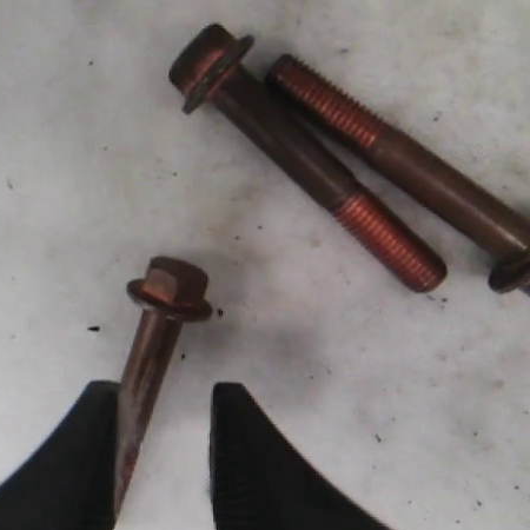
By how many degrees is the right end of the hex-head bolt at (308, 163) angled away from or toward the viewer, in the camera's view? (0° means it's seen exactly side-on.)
6 degrees away from the viewer
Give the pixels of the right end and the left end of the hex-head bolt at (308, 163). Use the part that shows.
(436, 286) and (187, 45)
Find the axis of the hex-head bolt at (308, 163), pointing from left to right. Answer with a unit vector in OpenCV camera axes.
x=0.70, y=0.69, z=0.17
